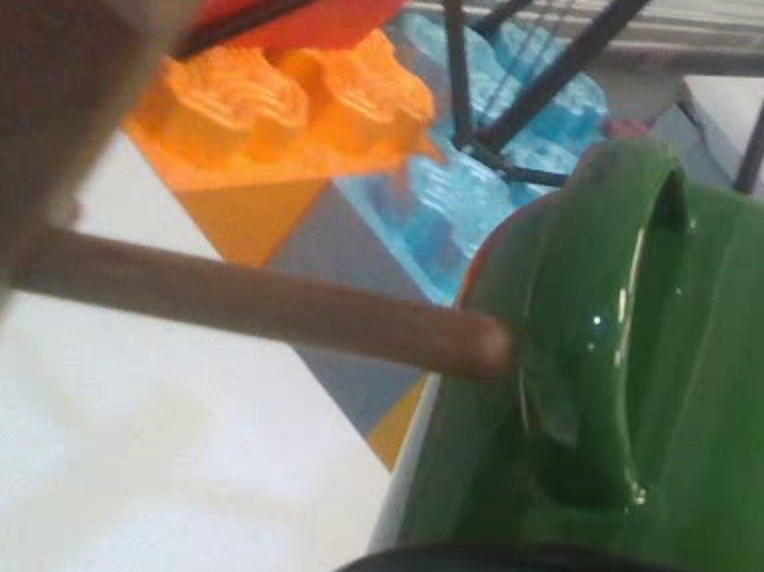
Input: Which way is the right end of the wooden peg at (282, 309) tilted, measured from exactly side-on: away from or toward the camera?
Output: toward
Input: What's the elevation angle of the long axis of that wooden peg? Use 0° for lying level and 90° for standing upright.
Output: 28 deg
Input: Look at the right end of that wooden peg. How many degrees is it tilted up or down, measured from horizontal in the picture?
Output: 12 deg down
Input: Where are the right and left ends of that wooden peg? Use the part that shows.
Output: (511, 358) and (21, 253)
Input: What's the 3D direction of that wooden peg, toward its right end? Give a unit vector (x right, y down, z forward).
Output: (0.97, 0.20, -0.13)
